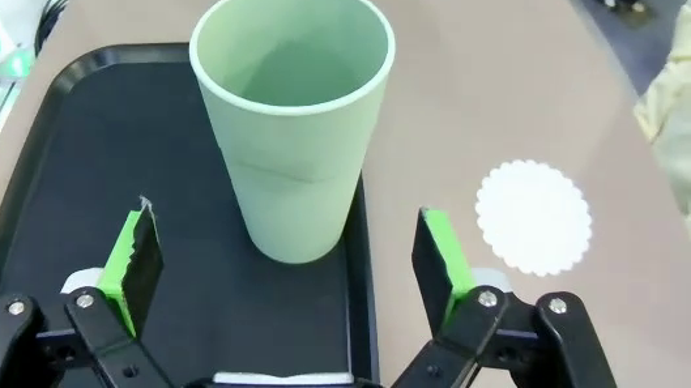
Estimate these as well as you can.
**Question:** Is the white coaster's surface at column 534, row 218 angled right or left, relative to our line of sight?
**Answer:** right

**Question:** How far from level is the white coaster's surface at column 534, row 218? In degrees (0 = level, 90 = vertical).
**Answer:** 0 deg

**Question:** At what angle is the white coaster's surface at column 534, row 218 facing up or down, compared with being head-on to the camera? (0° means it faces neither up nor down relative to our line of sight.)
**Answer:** up by 32 deg

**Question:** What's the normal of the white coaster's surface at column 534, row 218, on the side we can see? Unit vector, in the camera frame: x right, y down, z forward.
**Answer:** x=0.08, y=-0.52, z=-0.85

